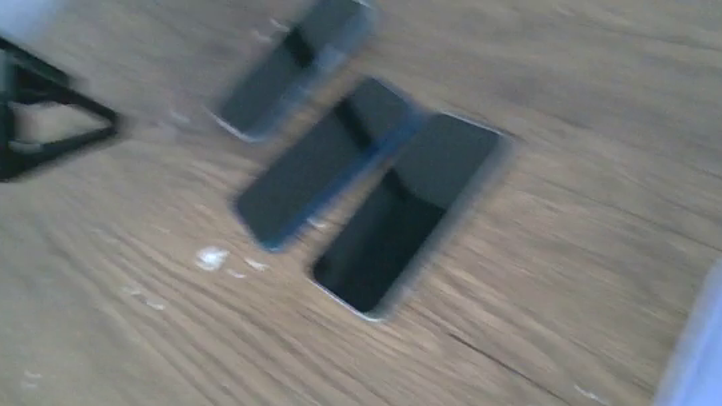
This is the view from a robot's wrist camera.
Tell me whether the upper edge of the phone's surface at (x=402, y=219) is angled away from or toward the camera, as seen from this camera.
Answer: away
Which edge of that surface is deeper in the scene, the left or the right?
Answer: left
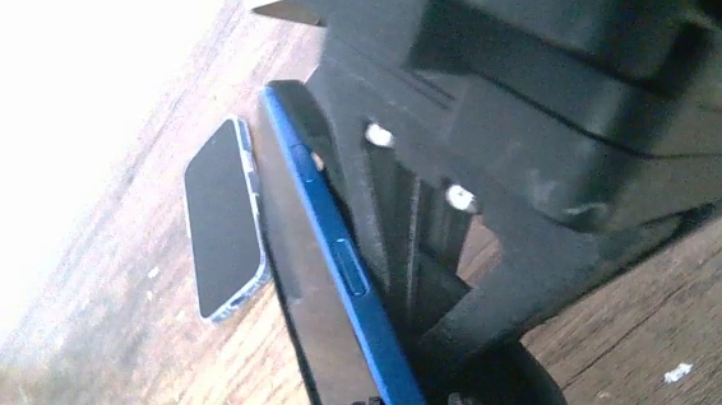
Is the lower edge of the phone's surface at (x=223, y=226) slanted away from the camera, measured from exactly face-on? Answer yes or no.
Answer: no
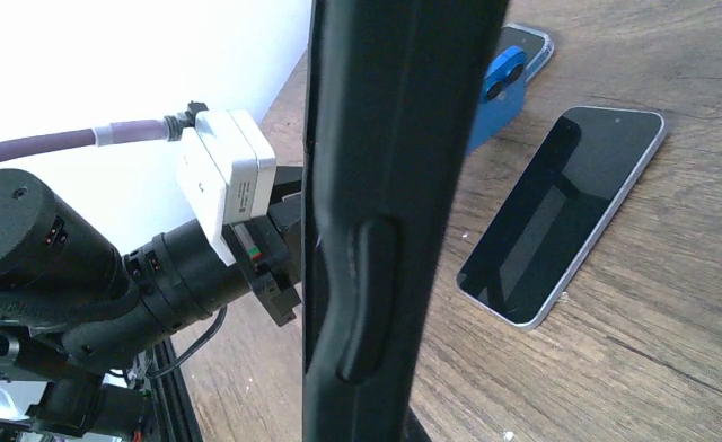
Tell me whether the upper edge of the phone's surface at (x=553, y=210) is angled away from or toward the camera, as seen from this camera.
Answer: away
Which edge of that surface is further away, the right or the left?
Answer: left
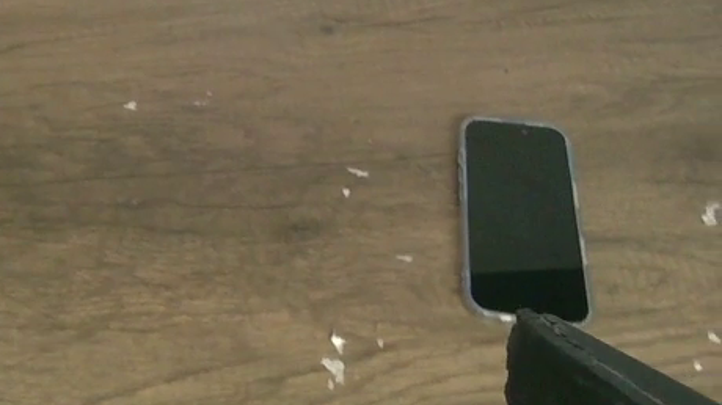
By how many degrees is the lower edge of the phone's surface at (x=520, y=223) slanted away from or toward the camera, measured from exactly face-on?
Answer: 29° toward
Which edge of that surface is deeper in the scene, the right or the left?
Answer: right
